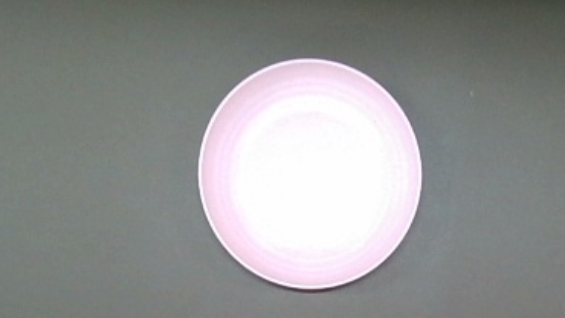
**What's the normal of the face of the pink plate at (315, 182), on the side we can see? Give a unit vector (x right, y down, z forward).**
[-0.06, -0.19, -0.98]

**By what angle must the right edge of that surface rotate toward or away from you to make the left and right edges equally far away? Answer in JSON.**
{"turn": "away", "degrees": 1}

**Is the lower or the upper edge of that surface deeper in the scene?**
Upper

